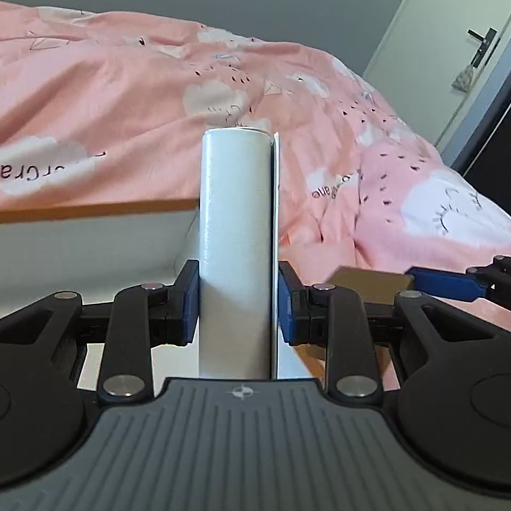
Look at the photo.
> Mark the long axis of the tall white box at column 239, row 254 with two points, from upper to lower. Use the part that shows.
column 240, row 127 and column 238, row 380
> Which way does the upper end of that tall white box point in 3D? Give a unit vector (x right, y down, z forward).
[0.00, -1.00, -0.02]
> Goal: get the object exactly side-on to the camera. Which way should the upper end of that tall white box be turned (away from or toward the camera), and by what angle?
turn it 1 degree away from the camera
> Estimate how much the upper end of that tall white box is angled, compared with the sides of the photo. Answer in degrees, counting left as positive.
0
